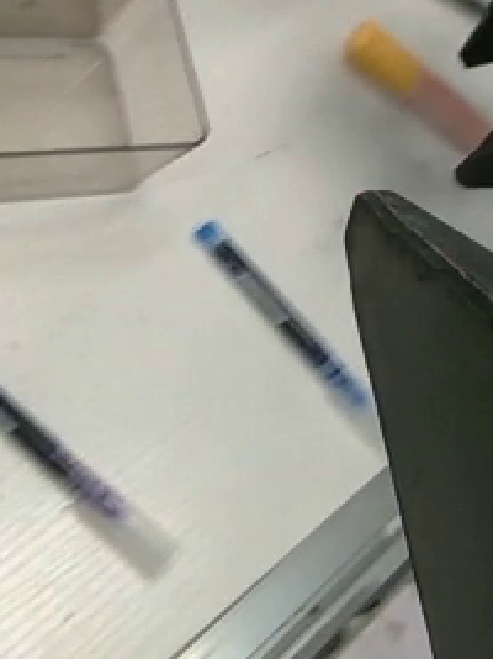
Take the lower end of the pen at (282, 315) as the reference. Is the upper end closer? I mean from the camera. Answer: Yes
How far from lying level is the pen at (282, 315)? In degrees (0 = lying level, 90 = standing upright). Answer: 1 degree
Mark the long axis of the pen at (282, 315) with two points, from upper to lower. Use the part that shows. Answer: (200, 225) and (368, 410)
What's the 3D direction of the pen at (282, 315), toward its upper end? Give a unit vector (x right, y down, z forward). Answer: (-0.65, -0.71, -0.26)
